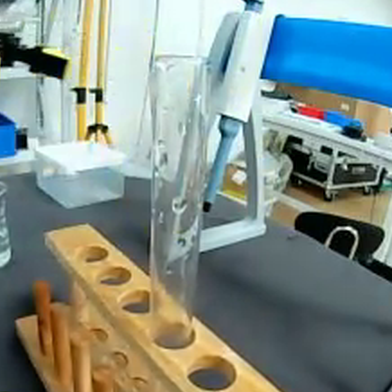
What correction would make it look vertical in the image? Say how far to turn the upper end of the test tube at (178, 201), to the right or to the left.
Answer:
Turn it to the left by 3 deg.
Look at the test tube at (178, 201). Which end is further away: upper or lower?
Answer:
The lower end.
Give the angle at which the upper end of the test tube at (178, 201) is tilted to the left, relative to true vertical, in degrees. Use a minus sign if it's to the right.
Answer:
2
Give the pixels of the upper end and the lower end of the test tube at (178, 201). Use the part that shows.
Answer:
(184, 56) and (169, 347)
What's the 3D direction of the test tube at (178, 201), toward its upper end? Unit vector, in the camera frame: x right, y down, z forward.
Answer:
(0.07, -0.94, -0.34)
